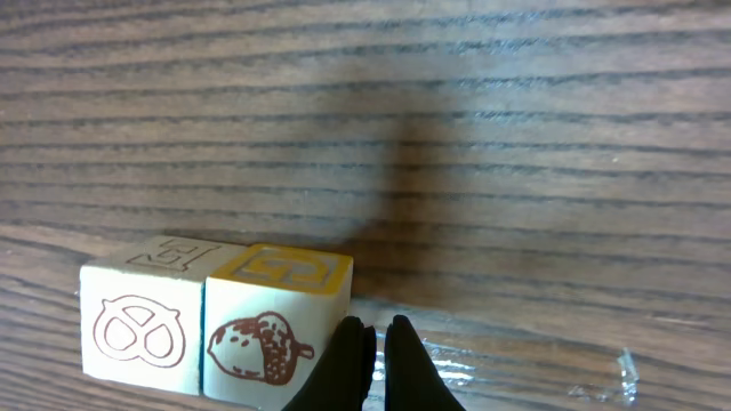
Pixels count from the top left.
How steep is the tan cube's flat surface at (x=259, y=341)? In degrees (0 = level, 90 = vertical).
7 deg
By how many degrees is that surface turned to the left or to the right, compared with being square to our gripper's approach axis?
3 deg left
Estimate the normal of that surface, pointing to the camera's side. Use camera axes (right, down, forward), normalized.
x=-0.05, y=0.07, z=-1.00
